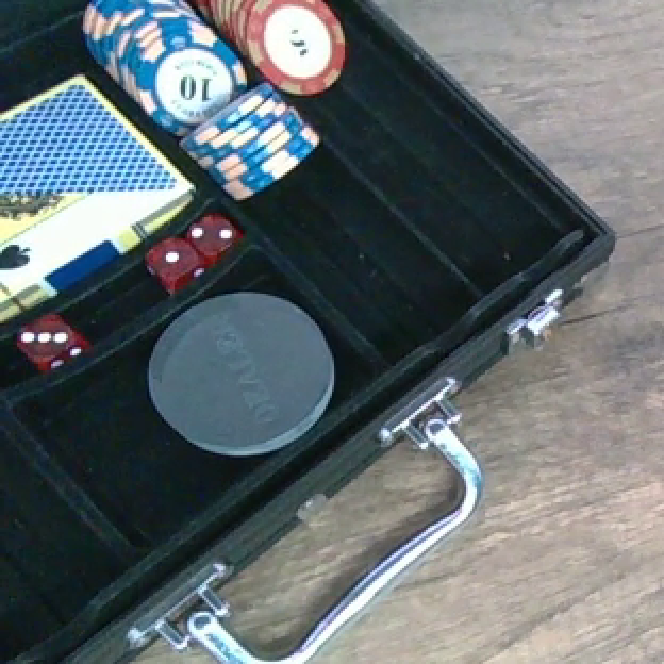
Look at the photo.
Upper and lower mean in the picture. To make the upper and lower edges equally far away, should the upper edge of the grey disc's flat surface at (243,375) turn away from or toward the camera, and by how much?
turn it toward the camera by 21 deg
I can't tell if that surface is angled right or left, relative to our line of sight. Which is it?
left
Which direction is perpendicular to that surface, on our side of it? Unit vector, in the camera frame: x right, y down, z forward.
[-0.19, -0.40, -0.90]
